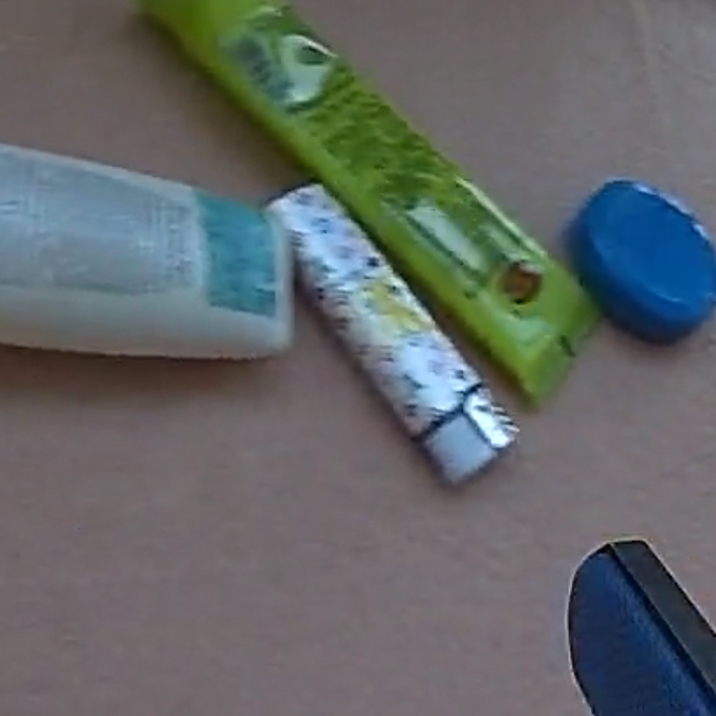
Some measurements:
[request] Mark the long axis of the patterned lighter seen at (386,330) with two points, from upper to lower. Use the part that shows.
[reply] (287,191) and (484,471)
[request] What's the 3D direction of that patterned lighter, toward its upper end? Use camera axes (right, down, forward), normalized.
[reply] [-0.56, -0.81, 0.17]
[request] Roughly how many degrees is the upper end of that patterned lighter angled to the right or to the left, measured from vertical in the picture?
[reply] 35° to the left
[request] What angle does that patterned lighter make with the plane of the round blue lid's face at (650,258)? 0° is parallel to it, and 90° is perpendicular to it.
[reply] 1°
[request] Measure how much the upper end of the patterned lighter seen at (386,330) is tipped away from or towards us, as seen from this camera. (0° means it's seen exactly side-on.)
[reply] 10° away from us
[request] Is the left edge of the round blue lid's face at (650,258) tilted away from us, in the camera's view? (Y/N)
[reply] N
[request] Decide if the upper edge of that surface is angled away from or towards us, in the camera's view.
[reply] Away from us
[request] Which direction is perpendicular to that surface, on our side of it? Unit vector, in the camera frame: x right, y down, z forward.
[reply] [0.38, -0.45, -0.80]
